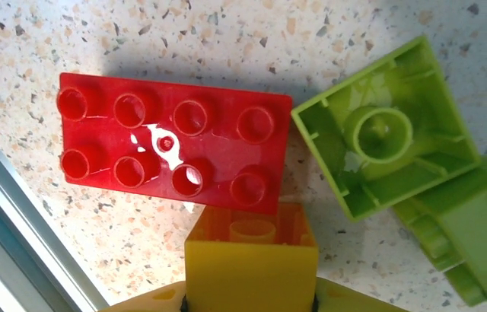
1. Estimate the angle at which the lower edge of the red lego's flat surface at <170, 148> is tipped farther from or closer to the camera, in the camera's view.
6° farther
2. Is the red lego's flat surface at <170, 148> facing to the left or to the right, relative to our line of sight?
left
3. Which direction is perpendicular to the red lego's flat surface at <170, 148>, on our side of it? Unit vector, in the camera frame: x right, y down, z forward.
[-0.15, 0.12, -0.98]
